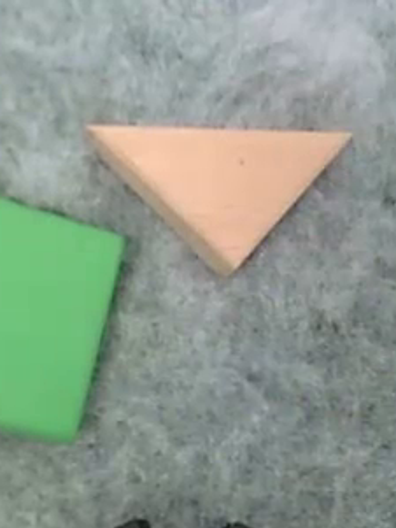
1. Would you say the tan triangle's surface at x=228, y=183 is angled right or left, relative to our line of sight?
Right.
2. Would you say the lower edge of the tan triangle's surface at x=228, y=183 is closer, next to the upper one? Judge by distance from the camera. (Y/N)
Y
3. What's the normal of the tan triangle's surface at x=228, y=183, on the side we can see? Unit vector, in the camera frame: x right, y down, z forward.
[0.23, -0.25, -0.94]
